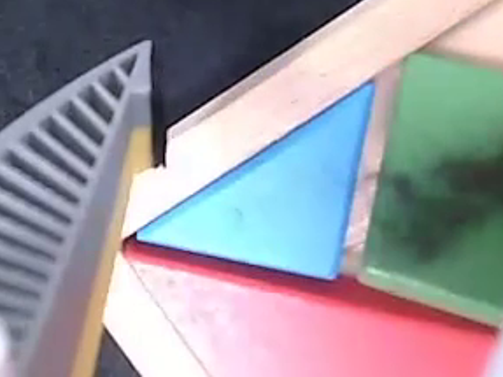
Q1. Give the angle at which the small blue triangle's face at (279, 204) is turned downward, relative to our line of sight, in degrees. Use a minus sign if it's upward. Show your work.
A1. Normal (right, down, forward): (-0.04, 0.44, -0.90)
Result: 27

